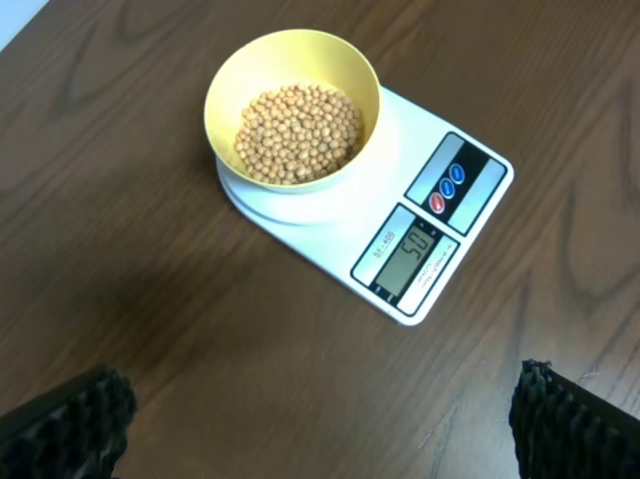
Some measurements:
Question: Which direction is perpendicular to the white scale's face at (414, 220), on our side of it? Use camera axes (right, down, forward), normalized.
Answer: (-0.01, -0.25, -0.97)

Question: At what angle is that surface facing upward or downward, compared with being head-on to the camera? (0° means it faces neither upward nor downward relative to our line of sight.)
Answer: up by 17°

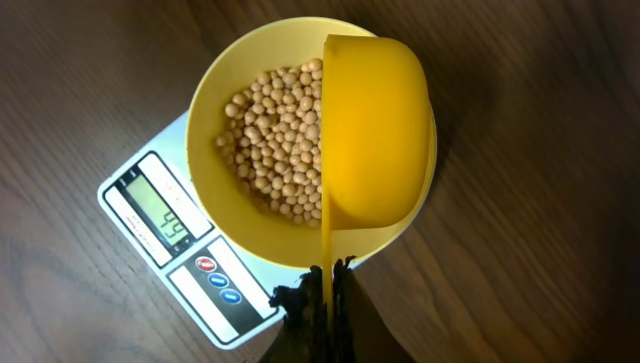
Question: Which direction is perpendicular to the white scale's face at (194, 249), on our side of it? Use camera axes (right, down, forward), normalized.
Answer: (-0.11, 0.18, -0.98)

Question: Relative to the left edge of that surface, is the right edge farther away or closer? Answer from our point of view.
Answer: closer

